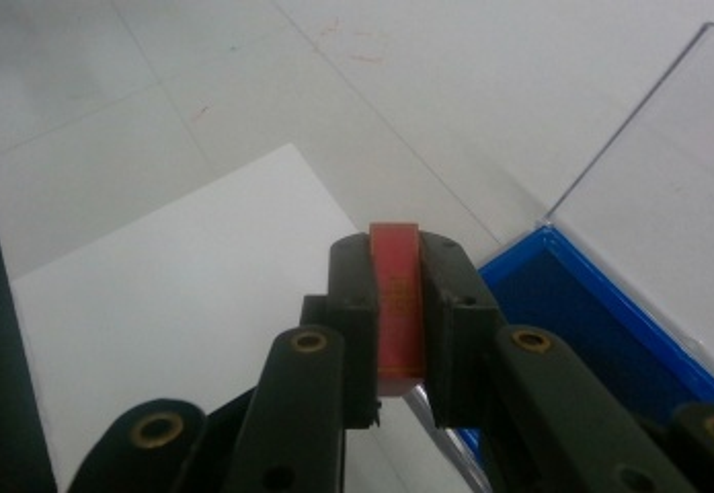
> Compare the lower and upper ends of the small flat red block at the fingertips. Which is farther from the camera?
upper
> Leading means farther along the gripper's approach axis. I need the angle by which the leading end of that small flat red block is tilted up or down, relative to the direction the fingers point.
47° up
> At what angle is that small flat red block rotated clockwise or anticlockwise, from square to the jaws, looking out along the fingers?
0°
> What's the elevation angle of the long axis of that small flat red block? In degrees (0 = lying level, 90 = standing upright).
3°
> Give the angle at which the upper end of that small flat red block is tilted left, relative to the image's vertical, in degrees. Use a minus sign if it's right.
3
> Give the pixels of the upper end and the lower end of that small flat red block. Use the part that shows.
(398, 222) and (406, 393)
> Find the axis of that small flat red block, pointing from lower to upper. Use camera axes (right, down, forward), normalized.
[0.00, -0.90, 0.44]
